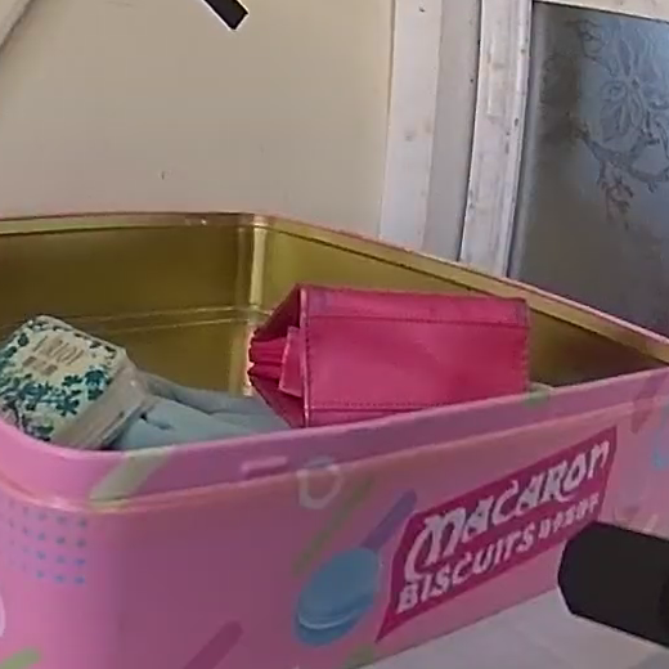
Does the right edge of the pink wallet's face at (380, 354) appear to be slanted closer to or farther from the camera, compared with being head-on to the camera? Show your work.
Normal (right, down, forward): [0.29, -0.07, -0.95]
Result: farther from the camera
